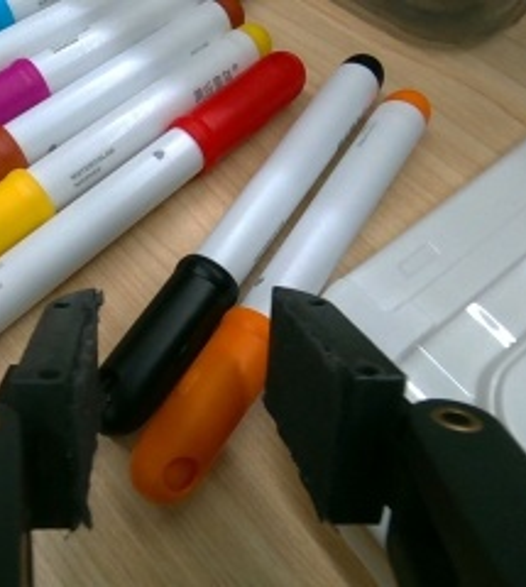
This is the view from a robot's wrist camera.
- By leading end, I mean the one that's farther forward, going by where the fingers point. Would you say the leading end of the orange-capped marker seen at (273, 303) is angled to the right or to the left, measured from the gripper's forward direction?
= Right.
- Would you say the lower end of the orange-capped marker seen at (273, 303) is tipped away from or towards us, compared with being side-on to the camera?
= Towards.
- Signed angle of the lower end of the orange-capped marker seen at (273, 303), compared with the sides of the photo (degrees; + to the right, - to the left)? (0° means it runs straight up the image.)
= -35
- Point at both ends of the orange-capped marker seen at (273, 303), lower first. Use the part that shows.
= (141, 493) and (417, 93)
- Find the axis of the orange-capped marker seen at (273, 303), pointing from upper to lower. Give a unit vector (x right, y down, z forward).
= (-0.50, 0.72, -0.48)
